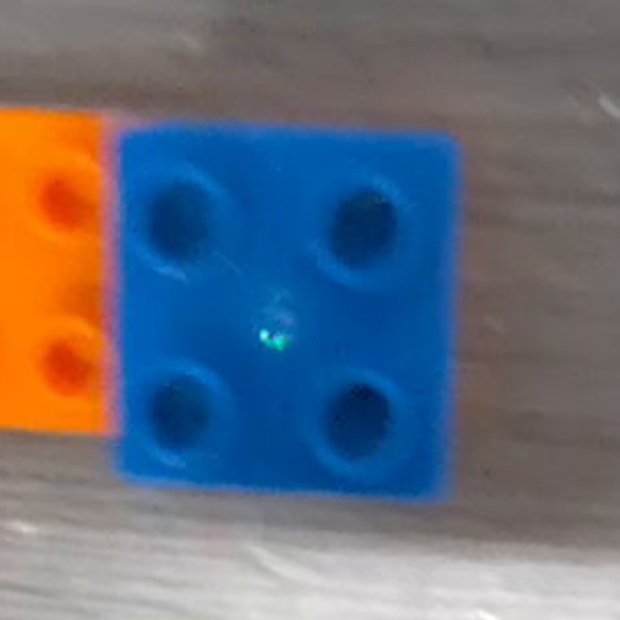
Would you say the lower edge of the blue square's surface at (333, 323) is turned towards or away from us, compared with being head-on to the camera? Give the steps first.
Normal (right, down, forward): (-0.18, 0.16, -0.97)
Result: away from us

